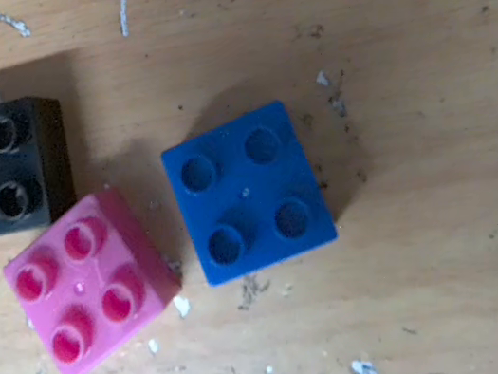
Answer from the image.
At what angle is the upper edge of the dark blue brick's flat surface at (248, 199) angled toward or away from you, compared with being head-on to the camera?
toward by 4°
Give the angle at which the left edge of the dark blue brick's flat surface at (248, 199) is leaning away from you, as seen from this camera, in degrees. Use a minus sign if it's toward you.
3
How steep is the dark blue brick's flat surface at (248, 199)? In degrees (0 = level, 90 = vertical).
2°
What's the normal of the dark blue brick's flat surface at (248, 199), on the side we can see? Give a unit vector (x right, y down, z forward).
[-0.06, 0.06, -1.00]
